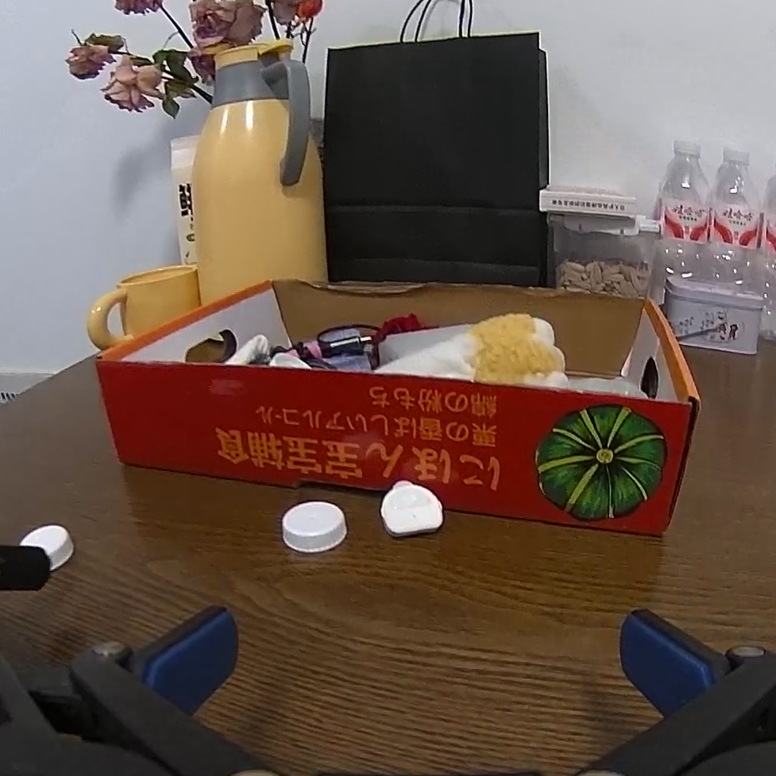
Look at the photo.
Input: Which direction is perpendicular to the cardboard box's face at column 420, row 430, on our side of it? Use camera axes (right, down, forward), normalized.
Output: (-0.31, 0.39, -0.87)
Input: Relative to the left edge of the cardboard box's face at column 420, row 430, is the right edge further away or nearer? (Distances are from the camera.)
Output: nearer
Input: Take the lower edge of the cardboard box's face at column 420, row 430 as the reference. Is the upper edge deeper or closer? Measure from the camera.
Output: closer
